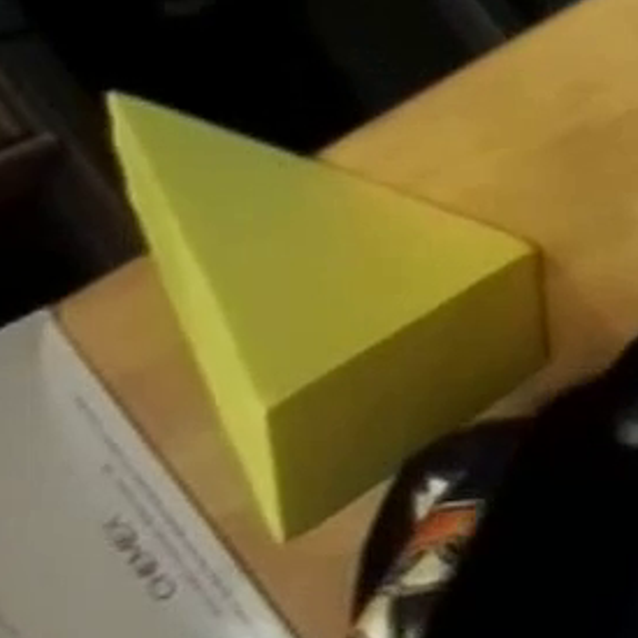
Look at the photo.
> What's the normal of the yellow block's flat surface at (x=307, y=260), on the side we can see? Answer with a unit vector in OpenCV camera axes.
[-0.13, -0.84, -0.53]
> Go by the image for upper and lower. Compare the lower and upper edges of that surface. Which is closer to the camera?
lower
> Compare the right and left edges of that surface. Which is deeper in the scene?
left
